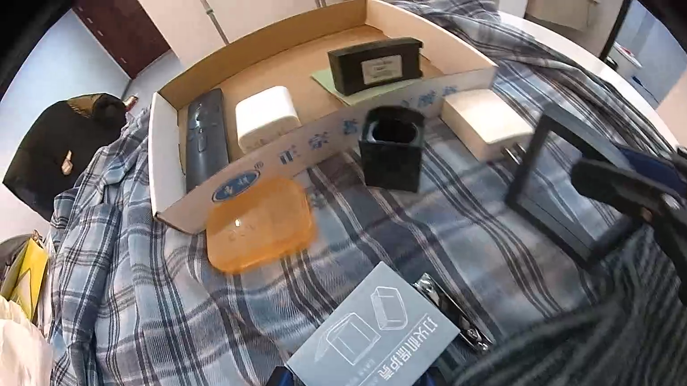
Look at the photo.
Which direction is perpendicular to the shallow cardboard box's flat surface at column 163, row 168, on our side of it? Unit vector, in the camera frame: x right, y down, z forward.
[0.86, -0.50, 0.06]

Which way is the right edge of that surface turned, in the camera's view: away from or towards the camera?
away

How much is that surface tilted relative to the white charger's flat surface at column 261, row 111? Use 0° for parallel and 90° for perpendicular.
85 deg

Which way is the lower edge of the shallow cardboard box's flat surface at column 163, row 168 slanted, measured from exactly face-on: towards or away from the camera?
towards

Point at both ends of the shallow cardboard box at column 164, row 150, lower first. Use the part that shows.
column 170, row 211 and column 165, row 90

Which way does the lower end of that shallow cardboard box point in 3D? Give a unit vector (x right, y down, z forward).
[0.44, 0.72, -0.53]

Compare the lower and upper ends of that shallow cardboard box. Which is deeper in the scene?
upper

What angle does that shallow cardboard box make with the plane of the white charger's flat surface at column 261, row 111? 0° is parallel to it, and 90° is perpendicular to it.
1 deg

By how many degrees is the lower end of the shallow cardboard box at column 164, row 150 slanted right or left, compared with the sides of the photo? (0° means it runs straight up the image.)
right by 2 deg

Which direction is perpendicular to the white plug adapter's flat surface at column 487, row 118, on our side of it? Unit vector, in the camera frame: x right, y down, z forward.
[-0.17, -0.53, -0.83]

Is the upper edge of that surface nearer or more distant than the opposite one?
more distant

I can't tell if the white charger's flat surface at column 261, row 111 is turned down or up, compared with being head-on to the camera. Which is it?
up

